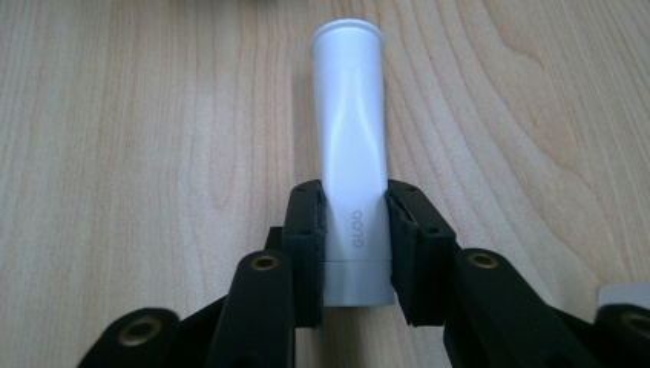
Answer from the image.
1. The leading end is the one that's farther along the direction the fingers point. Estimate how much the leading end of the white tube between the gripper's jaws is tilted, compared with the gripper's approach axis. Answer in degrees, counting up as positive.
63
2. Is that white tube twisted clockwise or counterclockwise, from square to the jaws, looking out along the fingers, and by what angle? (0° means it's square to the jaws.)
Counterclockwise by 2 degrees.
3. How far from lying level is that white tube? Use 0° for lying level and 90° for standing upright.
10 degrees.
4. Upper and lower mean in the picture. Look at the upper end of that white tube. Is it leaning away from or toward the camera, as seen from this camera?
Away from the camera.
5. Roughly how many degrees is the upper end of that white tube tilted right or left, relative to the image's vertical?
Left by 3 degrees.
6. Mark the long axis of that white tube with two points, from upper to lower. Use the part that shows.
[348, 19] and [361, 305]
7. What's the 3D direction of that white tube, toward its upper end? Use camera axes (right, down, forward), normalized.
[-0.03, -0.99, 0.15]
